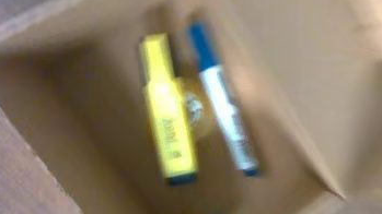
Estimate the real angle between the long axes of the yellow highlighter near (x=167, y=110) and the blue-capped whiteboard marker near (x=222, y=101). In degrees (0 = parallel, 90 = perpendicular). 11°
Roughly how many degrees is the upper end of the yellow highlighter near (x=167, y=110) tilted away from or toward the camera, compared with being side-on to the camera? toward the camera by 6°
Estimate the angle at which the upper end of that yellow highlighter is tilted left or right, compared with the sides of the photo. left by 11°
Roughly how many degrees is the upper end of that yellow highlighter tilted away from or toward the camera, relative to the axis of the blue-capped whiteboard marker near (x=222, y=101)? toward the camera by 2°
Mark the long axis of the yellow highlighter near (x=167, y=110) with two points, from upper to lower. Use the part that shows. (x=153, y=34) and (x=182, y=184)
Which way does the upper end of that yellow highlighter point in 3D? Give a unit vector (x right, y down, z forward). (-0.17, -0.98, -0.09)
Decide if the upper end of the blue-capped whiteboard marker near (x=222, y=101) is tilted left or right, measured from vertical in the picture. left
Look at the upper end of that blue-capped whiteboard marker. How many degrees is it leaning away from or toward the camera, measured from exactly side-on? toward the camera by 5°
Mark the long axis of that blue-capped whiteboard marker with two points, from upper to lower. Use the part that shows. (x=192, y=23) and (x=250, y=177)
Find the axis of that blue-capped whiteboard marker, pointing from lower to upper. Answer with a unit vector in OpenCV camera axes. (-0.35, -0.93, -0.06)
